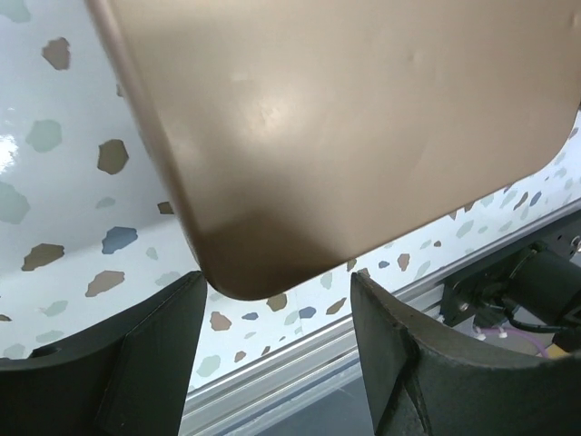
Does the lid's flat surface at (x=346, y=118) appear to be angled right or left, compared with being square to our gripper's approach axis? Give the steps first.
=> Normal (right, down, forward): (0.42, 0.46, -0.78)
Fingers: (0.00, -0.74, 0.67)
Result: Right
